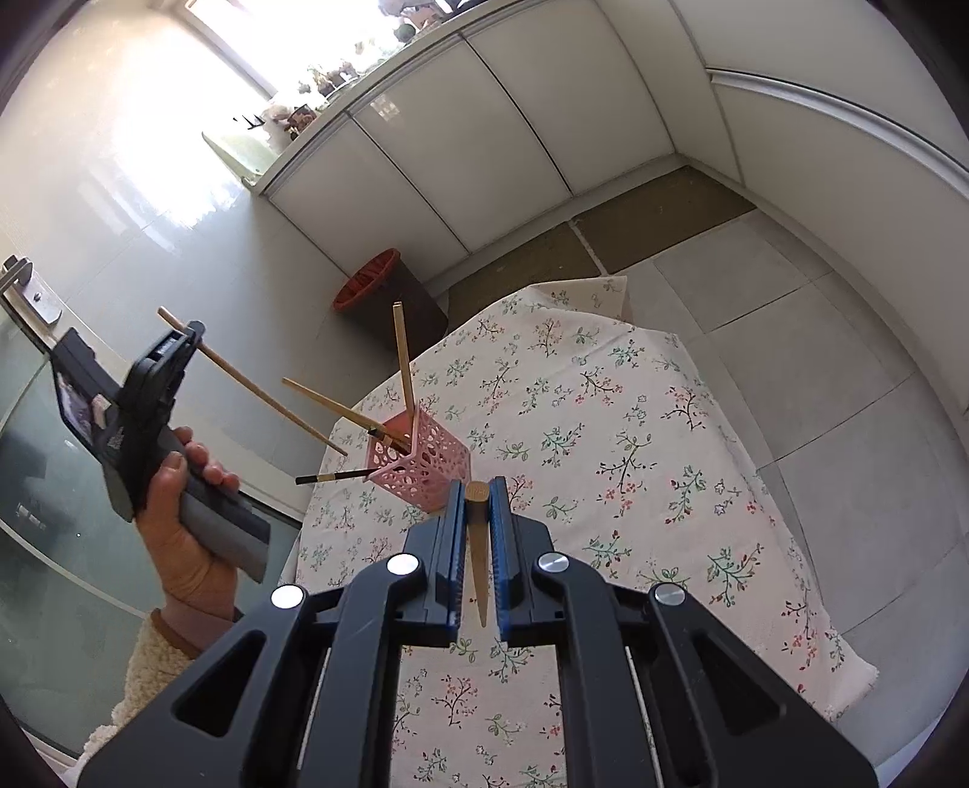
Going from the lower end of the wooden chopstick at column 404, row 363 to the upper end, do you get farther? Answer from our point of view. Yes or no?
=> No
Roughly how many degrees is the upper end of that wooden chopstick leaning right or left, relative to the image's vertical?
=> 7° left
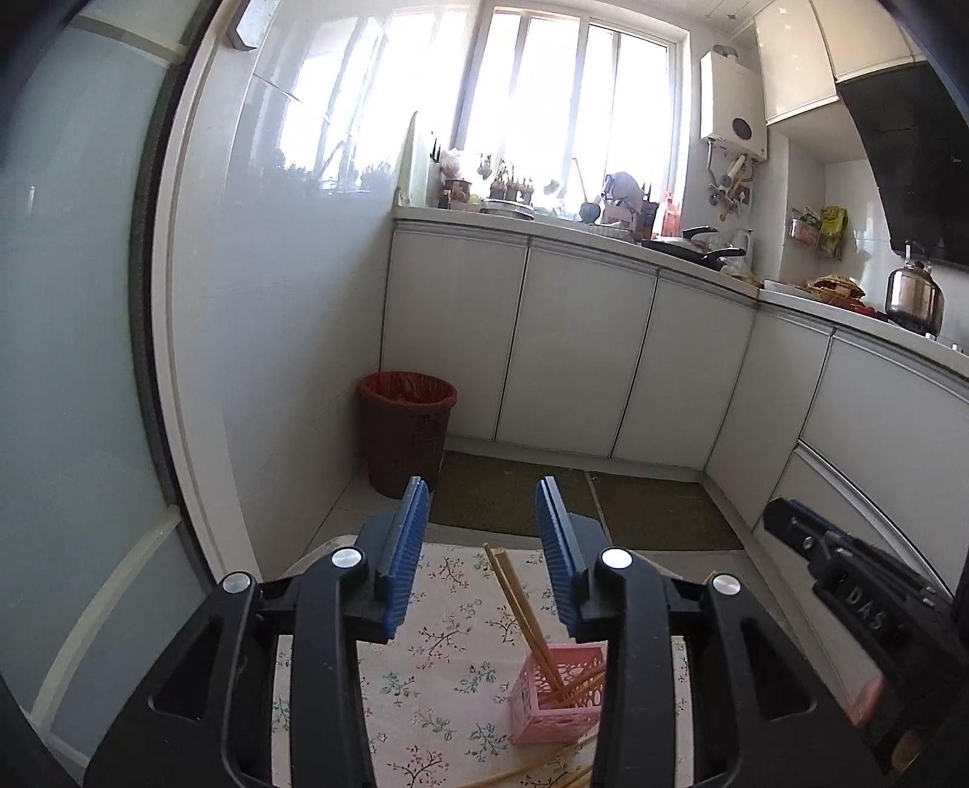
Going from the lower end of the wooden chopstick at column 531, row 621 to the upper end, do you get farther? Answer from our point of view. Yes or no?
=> No
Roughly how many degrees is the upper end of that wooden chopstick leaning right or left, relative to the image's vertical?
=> 25° left
